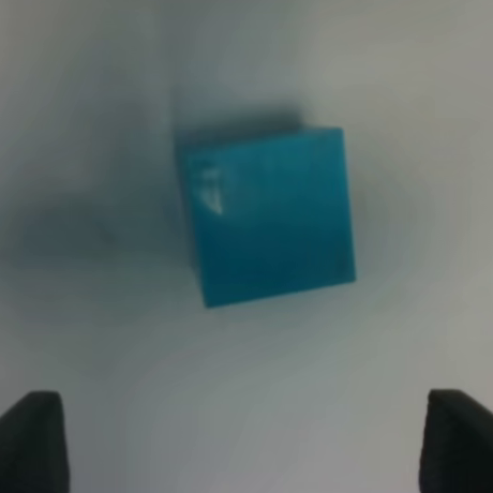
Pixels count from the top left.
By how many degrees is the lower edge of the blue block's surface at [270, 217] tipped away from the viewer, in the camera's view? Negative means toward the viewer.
7

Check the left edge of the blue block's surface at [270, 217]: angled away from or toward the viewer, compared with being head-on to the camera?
Toward.

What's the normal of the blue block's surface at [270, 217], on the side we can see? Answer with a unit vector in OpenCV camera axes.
(0.17, 0.16, -0.97)

